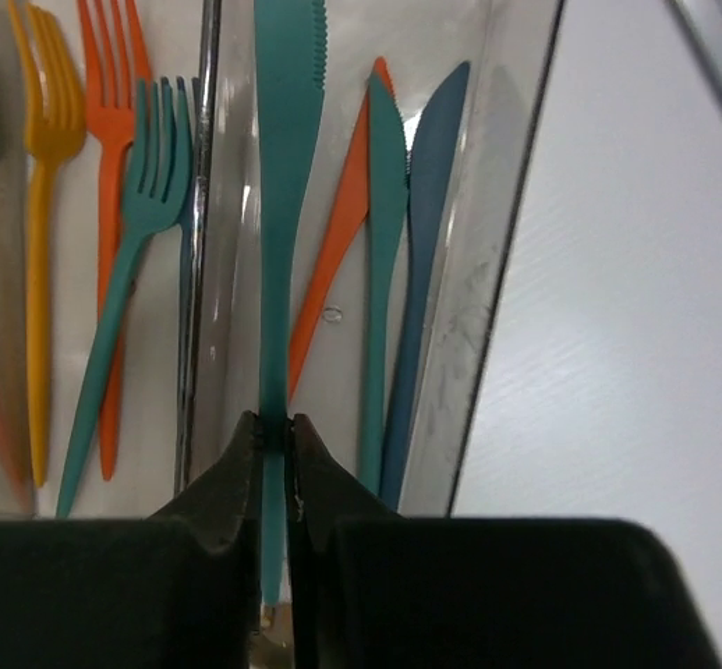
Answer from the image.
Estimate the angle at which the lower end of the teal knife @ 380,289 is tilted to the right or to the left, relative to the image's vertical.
To the left by 4°.
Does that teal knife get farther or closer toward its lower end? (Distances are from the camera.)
Farther.
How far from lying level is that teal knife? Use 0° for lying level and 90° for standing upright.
1°.
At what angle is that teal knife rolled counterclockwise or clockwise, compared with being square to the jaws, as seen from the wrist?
Clockwise by 2°.
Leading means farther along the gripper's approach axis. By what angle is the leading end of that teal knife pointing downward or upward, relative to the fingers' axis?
Upward by 57°.
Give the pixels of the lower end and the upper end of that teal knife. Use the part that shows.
367,493 and 393,71
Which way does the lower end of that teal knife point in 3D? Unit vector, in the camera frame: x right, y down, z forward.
(-0.05, 0.97, 0.24)
